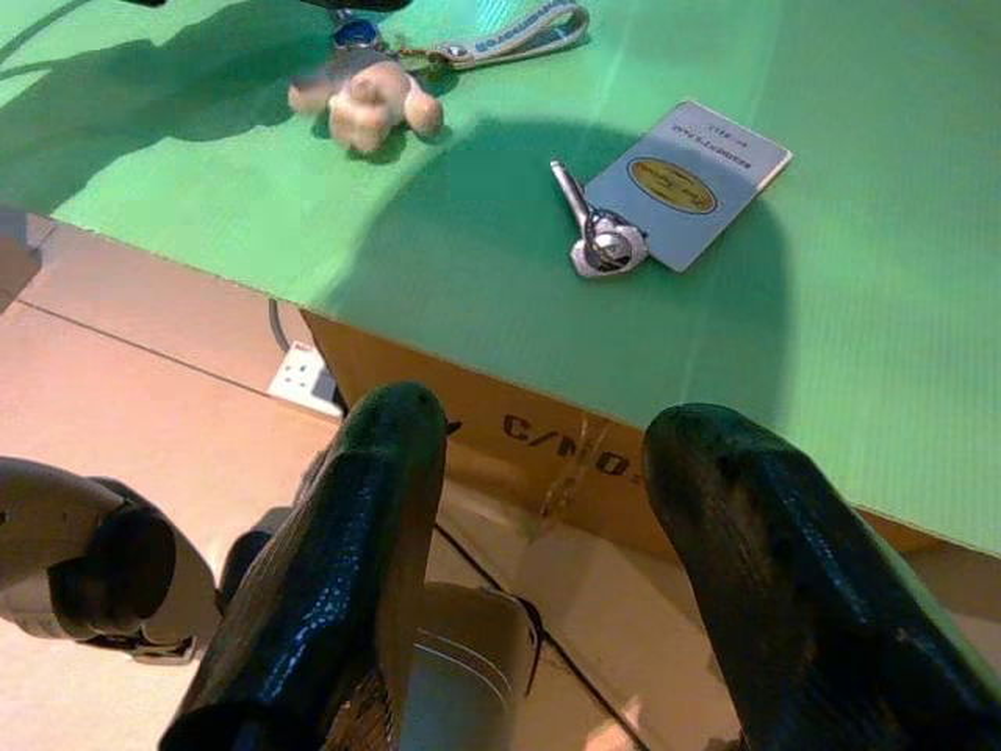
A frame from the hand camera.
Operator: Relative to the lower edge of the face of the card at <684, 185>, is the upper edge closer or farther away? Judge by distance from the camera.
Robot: farther away
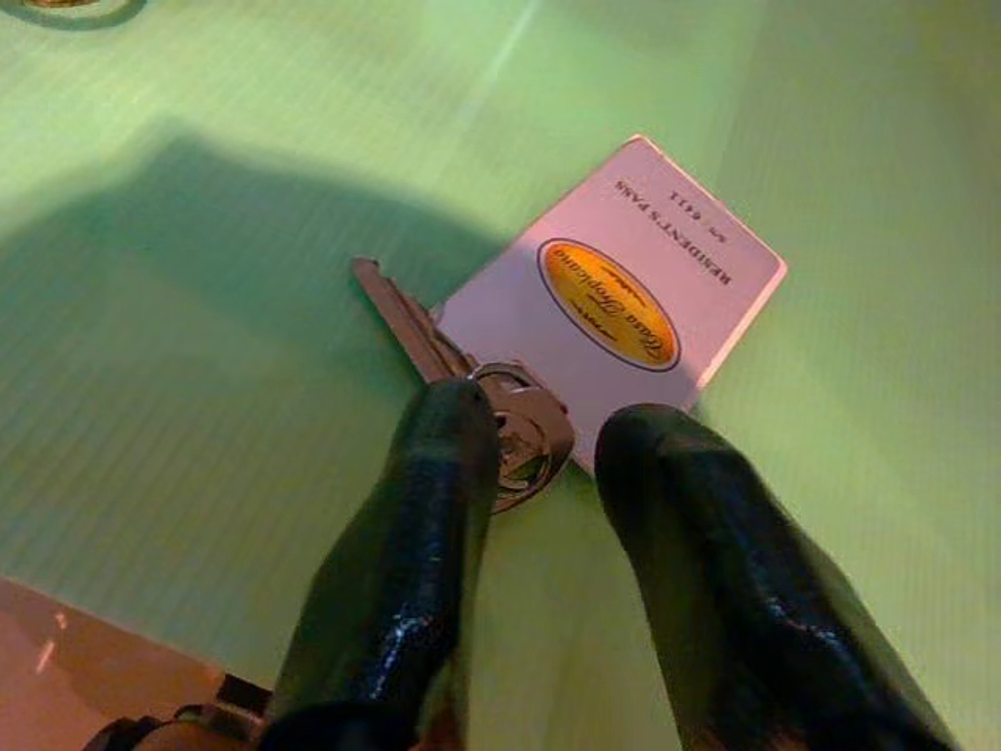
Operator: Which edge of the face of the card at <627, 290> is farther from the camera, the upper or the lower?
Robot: upper
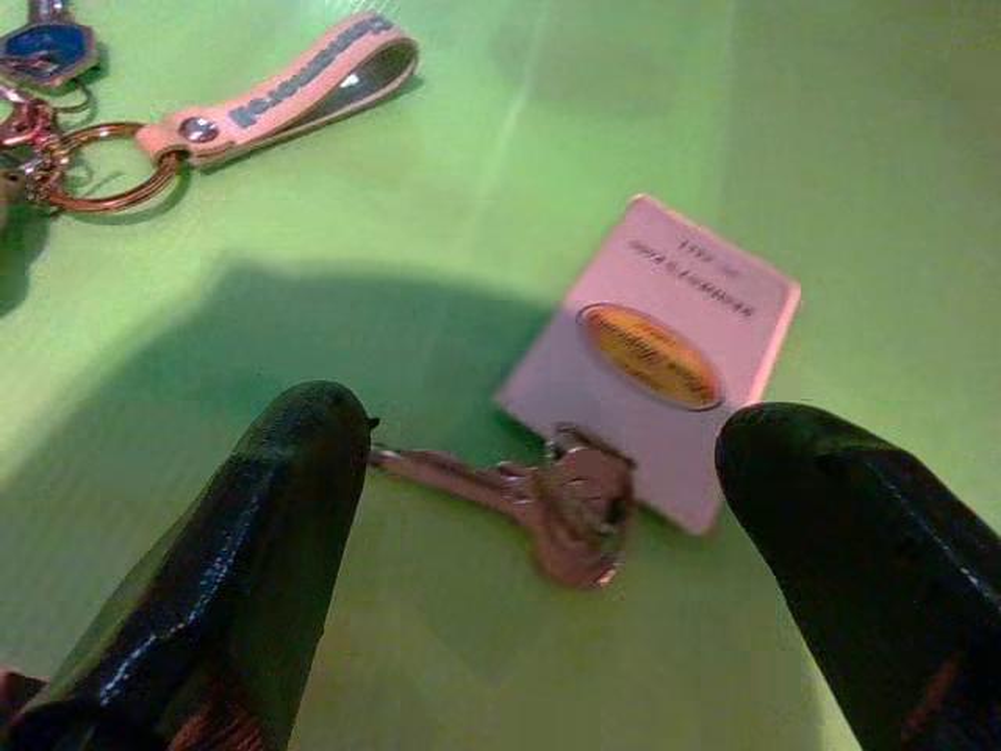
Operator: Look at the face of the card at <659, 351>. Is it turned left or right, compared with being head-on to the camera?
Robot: right
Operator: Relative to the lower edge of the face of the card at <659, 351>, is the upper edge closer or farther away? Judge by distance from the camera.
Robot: farther away
